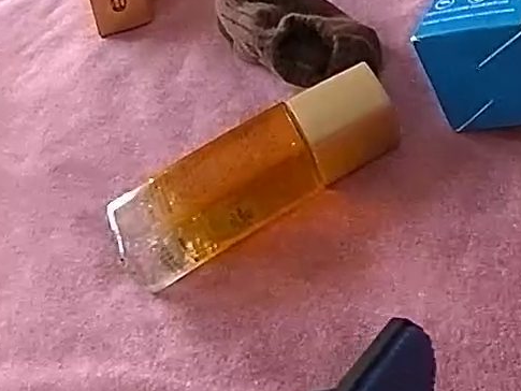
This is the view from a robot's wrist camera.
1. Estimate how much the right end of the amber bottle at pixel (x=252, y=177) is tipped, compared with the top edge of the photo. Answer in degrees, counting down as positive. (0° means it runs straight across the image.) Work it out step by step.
Ends: right (x=390, y=98); left (x=121, y=263)
Result: -32
